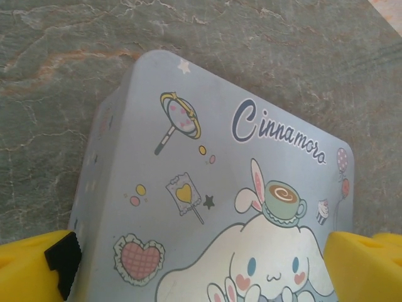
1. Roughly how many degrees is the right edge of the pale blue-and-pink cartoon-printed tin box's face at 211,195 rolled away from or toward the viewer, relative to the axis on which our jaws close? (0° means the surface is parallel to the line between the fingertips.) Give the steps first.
Normal (right, down, forward): (0.58, -0.07, -0.81)
Line between the fingertips: (1.00, -0.02, -0.01)
Result: Away by 36°
